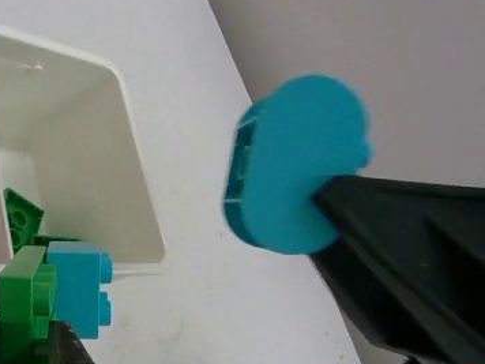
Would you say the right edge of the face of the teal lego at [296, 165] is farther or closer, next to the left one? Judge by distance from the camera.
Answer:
Farther.
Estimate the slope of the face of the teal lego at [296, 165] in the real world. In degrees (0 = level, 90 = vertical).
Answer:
49 degrees.
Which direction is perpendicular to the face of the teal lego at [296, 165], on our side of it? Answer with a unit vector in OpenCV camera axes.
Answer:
x=0.28, y=0.01, z=-0.96
